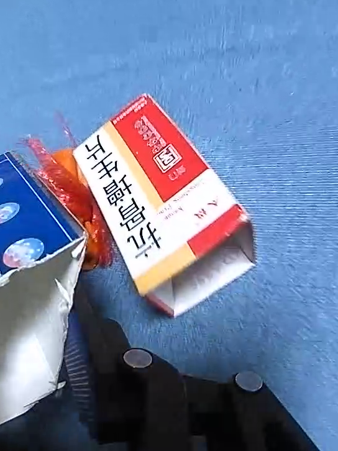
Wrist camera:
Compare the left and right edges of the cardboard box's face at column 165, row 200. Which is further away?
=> Left.
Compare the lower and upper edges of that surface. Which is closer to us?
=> Lower.
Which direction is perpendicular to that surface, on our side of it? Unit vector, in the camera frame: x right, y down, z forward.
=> x=-0.36, y=-0.35, z=-0.87
